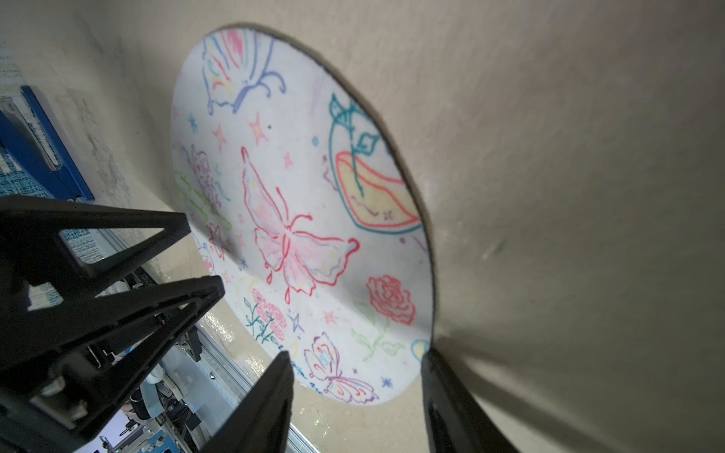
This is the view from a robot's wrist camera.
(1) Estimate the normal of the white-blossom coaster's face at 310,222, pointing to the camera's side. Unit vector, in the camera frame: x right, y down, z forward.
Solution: x=-0.54, y=0.43, z=-0.73
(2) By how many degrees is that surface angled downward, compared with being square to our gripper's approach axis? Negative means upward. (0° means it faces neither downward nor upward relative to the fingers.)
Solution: 4
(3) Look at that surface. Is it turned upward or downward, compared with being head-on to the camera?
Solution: down
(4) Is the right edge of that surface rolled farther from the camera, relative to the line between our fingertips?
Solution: no
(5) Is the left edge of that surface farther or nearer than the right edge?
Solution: farther
